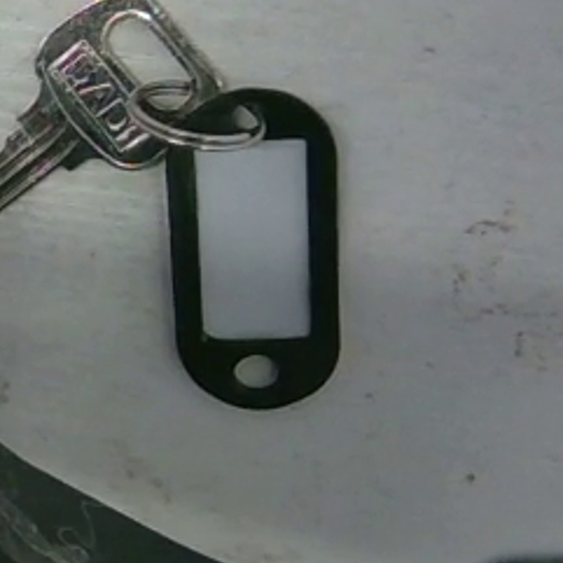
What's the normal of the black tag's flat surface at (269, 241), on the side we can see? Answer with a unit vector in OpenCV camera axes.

[0.00, 0.31, -0.95]

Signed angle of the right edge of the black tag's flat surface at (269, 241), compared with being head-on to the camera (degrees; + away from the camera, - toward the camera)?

0

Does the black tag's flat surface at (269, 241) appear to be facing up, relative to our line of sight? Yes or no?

No.

